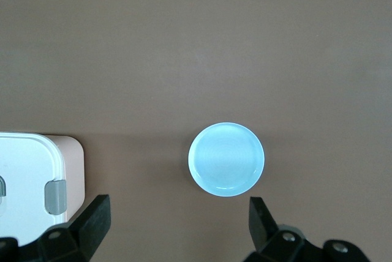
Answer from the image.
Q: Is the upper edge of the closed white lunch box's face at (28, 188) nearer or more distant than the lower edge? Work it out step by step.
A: Normal (right, down, forward): (-0.07, 0.11, -0.99)
Result: nearer
